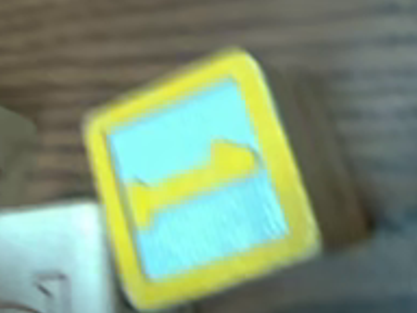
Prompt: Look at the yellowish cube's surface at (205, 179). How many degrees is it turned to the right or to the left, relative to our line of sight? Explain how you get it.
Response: Normal (right, down, forward): [-0.41, -0.06, -0.91]
Result: To the left by 24 degrees.

